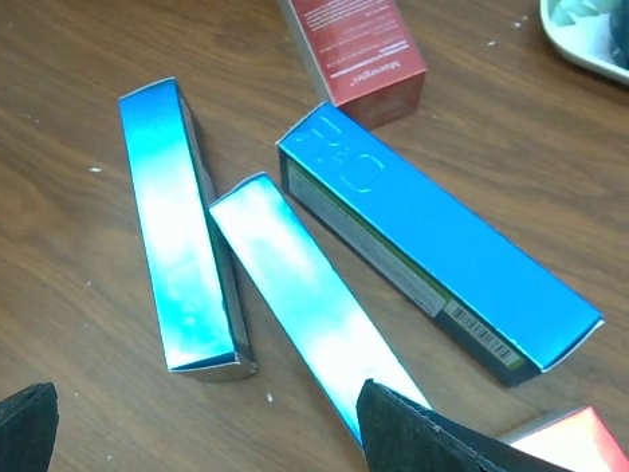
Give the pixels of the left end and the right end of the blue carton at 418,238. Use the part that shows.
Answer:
290,127 and 559,362
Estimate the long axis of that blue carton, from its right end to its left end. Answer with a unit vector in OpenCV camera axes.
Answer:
x=-0.69, y=-0.65, z=0.30
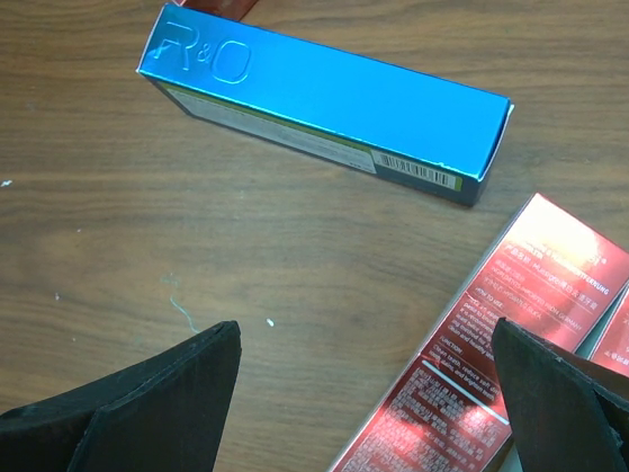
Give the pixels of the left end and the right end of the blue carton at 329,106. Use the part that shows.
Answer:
140,46 and 494,160
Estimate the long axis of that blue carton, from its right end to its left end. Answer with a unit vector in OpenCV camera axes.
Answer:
x=-0.89, y=-0.34, z=0.31
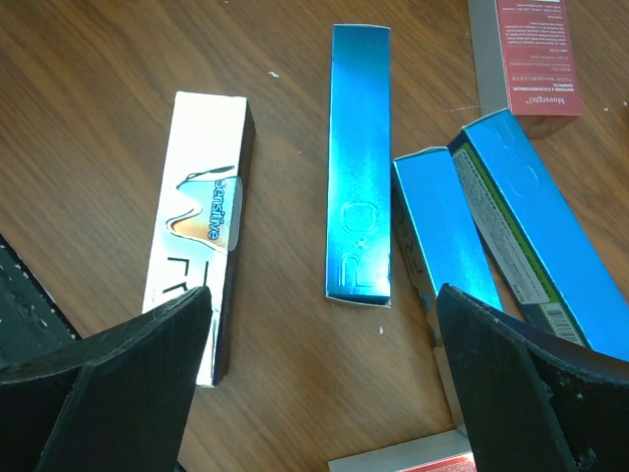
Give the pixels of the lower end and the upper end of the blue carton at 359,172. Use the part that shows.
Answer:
358,305 and 360,24
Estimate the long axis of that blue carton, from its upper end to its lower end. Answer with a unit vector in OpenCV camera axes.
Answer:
x=-0.03, y=0.98, z=-0.20
